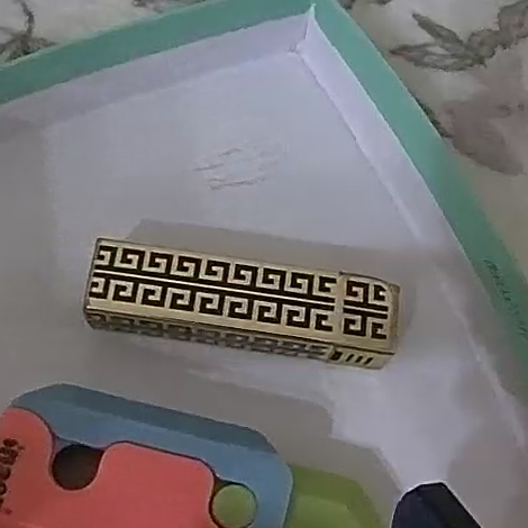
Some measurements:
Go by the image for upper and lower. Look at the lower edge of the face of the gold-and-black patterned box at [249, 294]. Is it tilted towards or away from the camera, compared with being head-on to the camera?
towards
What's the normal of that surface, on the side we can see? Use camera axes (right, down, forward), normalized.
x=0.10, y=-0.39, z=-0.92
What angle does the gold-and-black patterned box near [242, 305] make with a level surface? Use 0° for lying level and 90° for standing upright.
0°
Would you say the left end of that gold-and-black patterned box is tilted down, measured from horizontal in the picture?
no
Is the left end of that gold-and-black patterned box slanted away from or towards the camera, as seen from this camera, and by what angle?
towards by 2°
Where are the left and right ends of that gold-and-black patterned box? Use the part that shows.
[86, 281] and [398, 329]
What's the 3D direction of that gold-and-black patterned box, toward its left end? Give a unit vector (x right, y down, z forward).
x=-0.99, y=-0.15, z=-0.05
